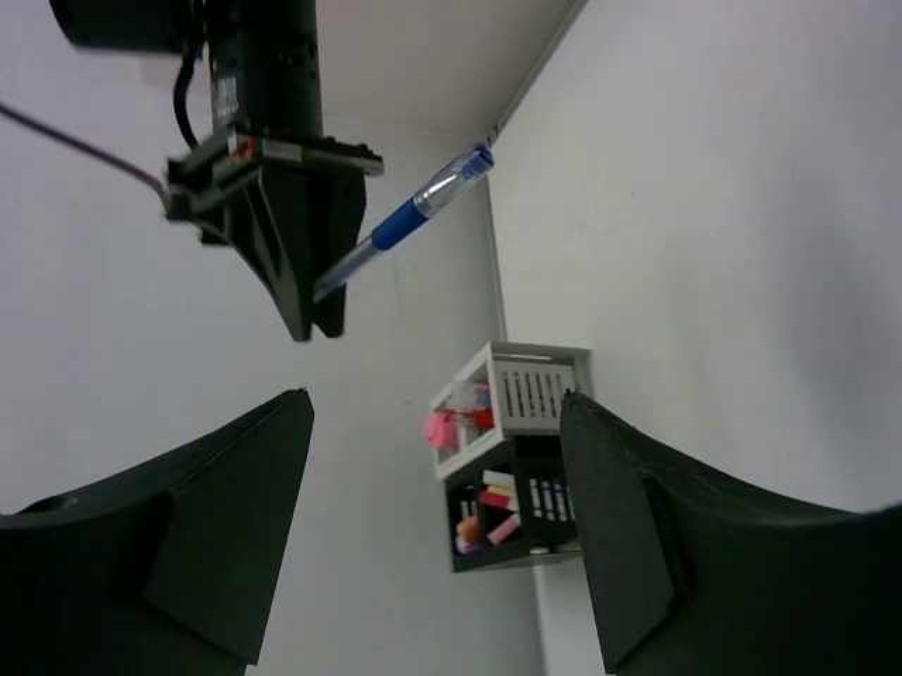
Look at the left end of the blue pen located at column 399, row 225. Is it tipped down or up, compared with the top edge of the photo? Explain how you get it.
Ends: left column 311, row 298; right column 489, row 150
Result: Down

